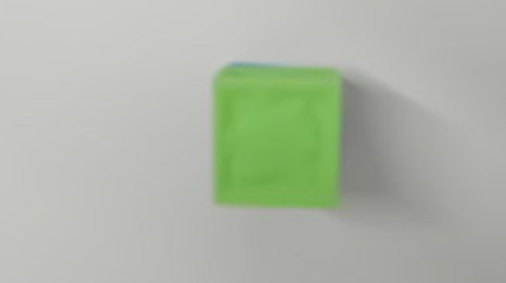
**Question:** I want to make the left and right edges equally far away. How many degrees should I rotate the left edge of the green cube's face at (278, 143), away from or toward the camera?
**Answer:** turn it away from the camera by 3°

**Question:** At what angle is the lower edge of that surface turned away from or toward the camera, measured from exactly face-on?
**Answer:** away by 10°

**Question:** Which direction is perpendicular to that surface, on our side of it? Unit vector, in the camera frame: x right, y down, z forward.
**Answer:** [0.02, 0.17, -0.99]

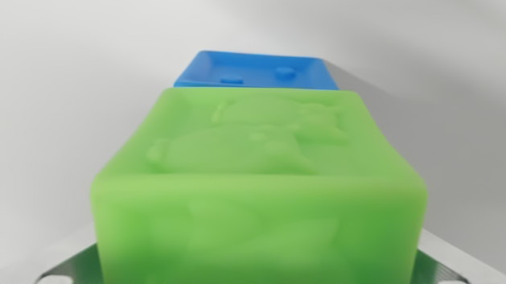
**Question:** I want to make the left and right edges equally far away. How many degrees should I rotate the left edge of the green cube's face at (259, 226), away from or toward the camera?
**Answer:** turn it away from the camera by 1°

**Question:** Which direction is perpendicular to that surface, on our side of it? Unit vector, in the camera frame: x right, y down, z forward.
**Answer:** [0.00, 0.49, -0.87]

